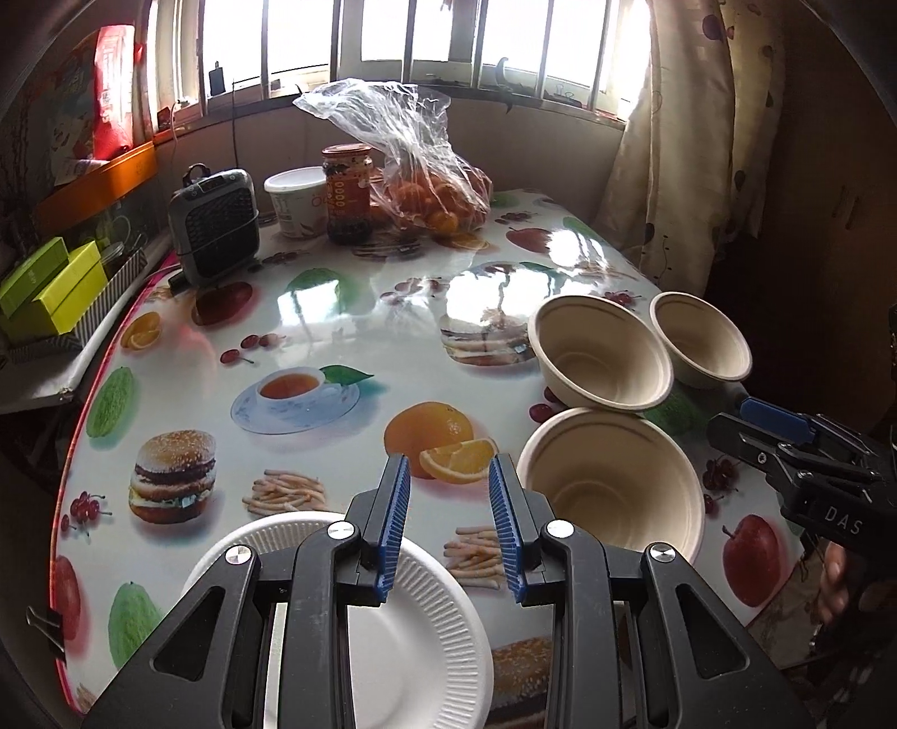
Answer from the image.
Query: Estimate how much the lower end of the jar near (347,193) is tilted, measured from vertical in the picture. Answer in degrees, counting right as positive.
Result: 2
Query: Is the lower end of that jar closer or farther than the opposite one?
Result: farther
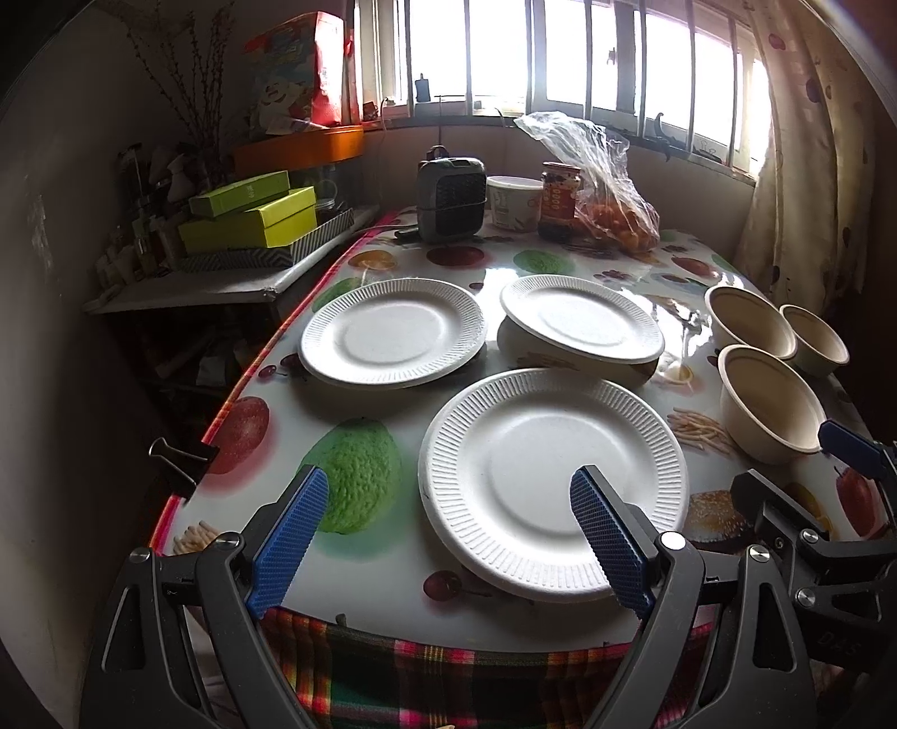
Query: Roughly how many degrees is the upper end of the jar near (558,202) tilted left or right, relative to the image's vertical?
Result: right by 7°
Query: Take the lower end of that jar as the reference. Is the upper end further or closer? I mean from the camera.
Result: closer
